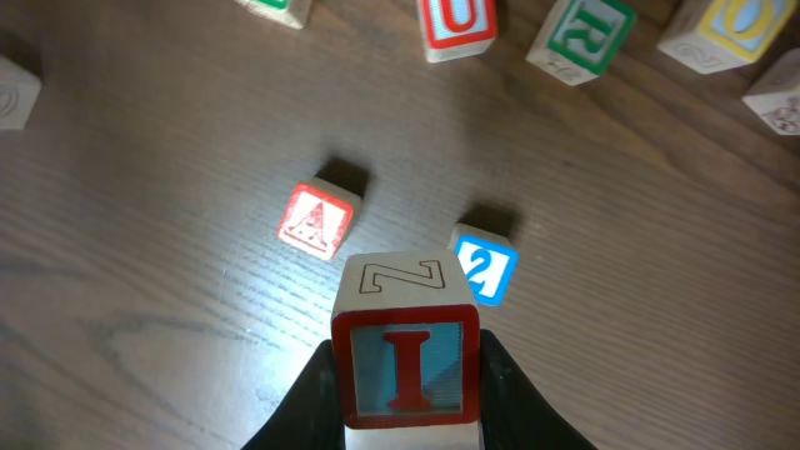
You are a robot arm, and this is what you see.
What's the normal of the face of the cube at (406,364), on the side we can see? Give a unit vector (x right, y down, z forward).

(0.00, 0.26, -0.96)

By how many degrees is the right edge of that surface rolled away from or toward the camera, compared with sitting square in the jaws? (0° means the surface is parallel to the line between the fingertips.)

0°

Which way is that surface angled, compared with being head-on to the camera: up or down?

down

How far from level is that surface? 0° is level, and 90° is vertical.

5°

